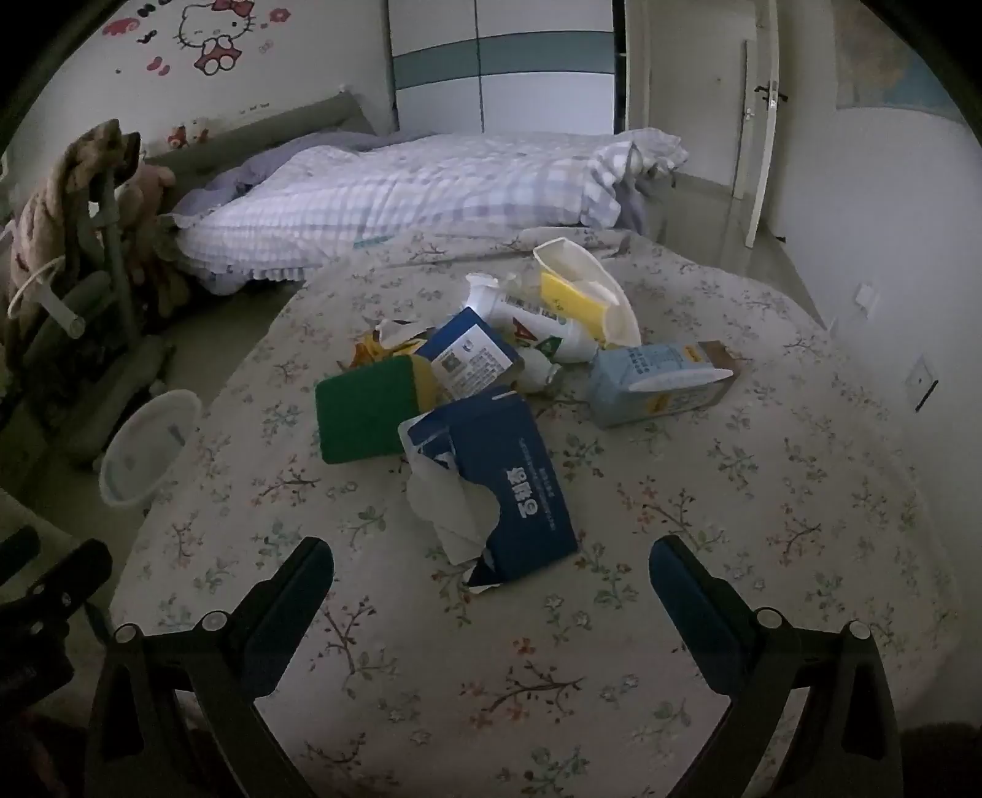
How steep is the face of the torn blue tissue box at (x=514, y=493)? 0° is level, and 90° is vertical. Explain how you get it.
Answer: Normal (right, down, forward): x=0.24, y=-0.23, z=-0.94
Up: x=-0.05, y=-0.74, z=-0.67
Result: 37 degrees.
